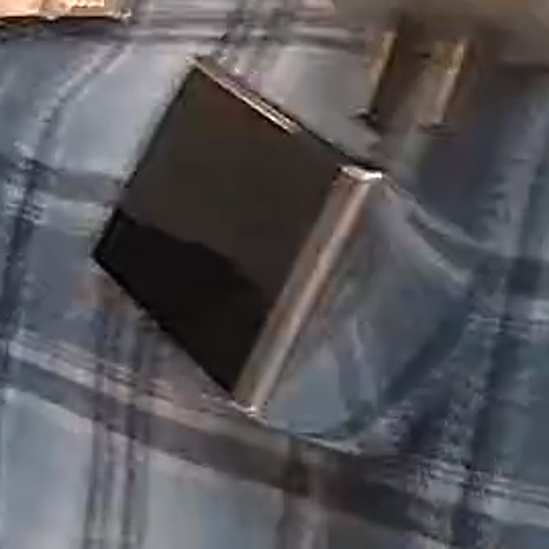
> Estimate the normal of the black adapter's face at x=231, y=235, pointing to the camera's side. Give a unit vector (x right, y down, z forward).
[-0.65, -0.29, -0.70]
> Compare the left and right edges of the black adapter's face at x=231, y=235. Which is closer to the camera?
right
